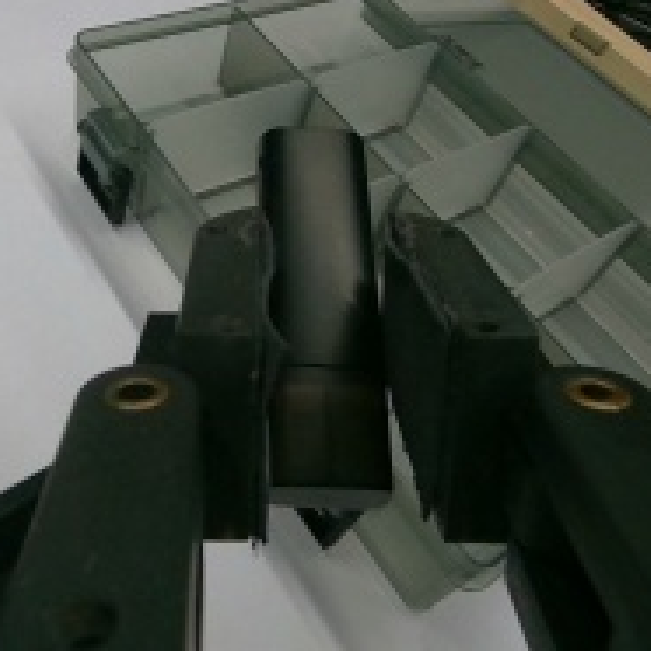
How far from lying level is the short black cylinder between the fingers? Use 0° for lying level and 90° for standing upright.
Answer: 9 deg
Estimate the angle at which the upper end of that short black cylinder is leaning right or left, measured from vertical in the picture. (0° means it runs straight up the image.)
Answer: 4 deg left
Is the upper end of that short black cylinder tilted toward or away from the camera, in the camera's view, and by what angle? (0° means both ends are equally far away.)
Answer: 26 deg away from the camera
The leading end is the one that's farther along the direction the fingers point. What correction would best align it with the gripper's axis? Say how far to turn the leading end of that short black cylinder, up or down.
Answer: turn it 41 deg down
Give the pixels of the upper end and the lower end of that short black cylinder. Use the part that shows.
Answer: [313, 128] and [341, 510]
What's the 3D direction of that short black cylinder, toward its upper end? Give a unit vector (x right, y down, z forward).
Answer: (-0.06, -0.91, 0.40)
